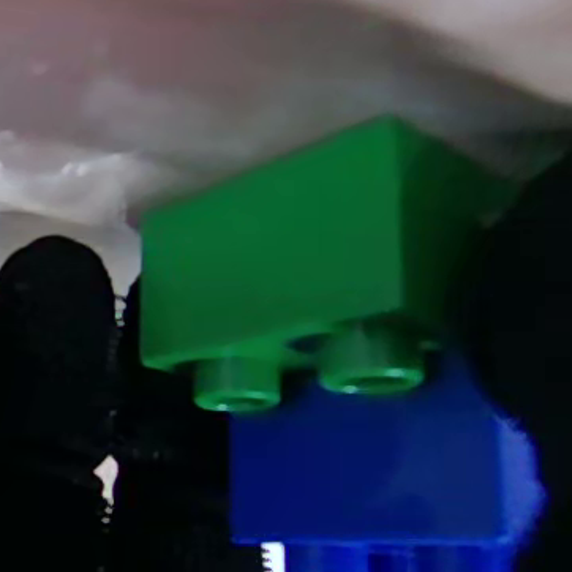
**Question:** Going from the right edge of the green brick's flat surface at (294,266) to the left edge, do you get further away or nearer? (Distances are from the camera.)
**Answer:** Further away

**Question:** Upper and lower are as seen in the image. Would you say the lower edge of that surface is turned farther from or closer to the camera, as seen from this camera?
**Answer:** Closer

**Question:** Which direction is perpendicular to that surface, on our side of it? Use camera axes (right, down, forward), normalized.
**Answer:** (-0.51, -0.10, -0.85)

